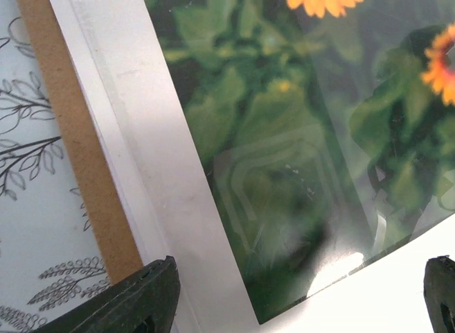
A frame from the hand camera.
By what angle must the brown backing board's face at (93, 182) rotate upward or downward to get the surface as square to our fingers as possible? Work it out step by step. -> Normal (right, down, forward): x=0.14, y=-0.03, z=-0.99
Fingers: x=0.21, y=-0.42, z=0.88
Result: Turn it down by 27°
